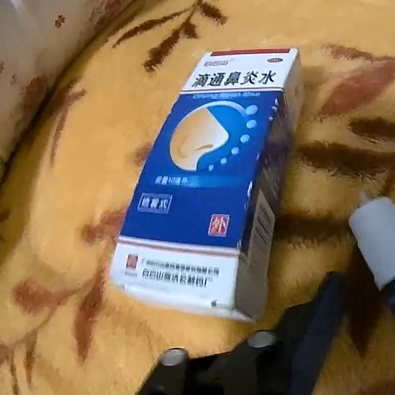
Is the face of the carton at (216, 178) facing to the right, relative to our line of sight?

nope

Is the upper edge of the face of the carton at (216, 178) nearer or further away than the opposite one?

further away

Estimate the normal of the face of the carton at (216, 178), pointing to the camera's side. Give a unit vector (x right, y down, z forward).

[-0.40, -0.50, -0.76]

